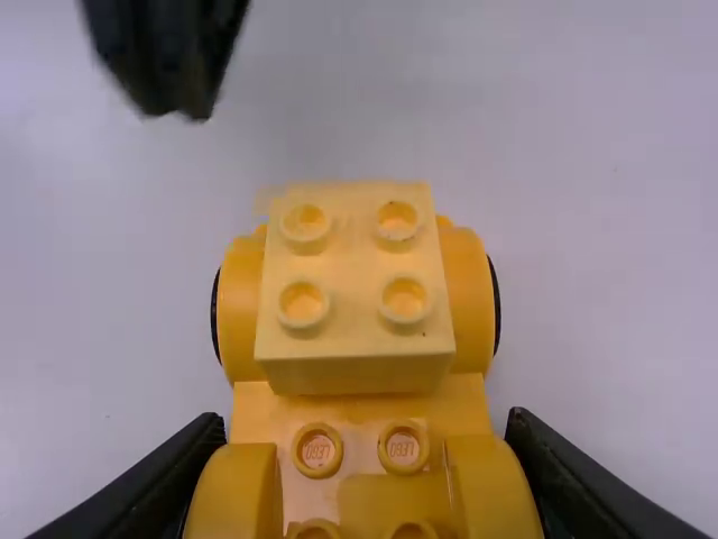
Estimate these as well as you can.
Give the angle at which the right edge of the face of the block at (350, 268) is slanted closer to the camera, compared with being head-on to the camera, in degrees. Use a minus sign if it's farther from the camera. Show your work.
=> Normal (right, down, forward): [-0.03, -0.45, -0.89]
Result: 3
